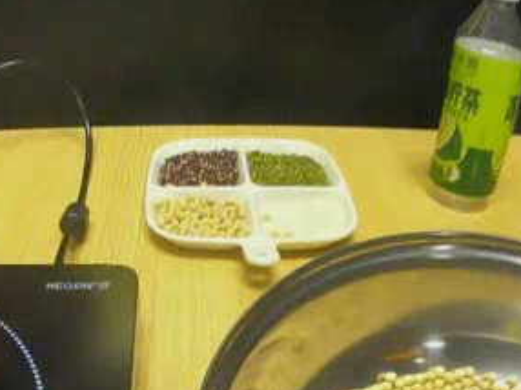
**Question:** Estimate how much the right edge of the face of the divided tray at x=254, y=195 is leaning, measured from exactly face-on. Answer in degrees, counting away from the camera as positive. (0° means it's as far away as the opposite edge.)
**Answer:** 5

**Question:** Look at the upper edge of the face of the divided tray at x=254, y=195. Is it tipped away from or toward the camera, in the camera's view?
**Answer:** Away from the camera

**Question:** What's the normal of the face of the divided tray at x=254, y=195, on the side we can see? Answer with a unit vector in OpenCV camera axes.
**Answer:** x=0.05, y=-0.84, z=-0.54

